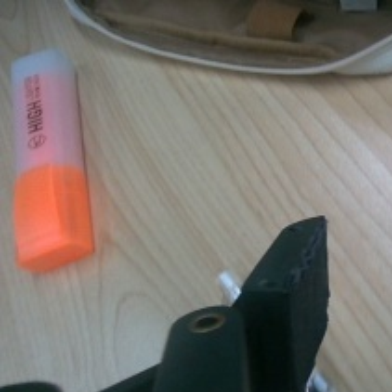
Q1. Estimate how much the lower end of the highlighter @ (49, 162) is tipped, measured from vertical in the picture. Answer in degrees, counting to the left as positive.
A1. -4

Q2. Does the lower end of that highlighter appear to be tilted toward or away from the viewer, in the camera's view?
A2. toward

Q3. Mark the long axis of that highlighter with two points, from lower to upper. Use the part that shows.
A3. (56, 269) and (42, 47)

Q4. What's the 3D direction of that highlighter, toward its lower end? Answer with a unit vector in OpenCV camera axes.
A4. x=0.17, y=0.78, z=-0.60

